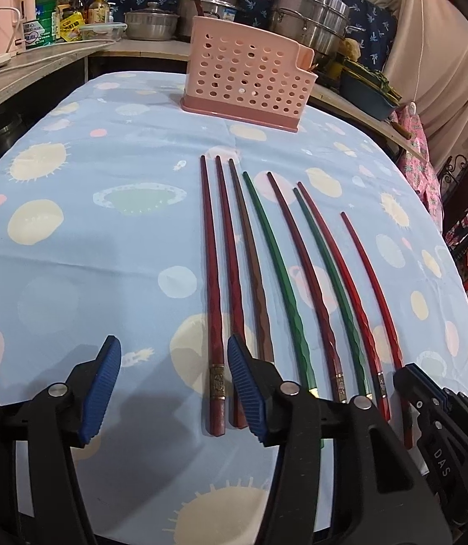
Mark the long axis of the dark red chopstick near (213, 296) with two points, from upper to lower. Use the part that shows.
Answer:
(201, 155) and (217, 436)
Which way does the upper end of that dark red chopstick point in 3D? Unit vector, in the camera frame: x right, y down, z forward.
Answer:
(-0.10, -0.85, 0.52)
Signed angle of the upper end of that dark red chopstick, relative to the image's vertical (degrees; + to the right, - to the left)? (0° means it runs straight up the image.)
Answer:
-3
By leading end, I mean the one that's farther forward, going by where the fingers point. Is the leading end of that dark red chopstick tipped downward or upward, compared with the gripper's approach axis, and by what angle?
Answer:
Up by 43 degrees.
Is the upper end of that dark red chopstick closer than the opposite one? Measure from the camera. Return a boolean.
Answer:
False
